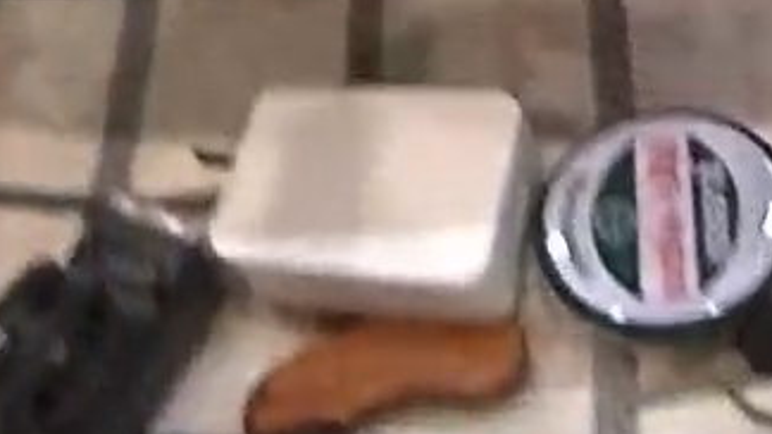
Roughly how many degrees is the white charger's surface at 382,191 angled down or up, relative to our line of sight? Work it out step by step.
Normal (right, down, forward): x=-0.27, y=-0.41, z=-0.87
Result: 26° up
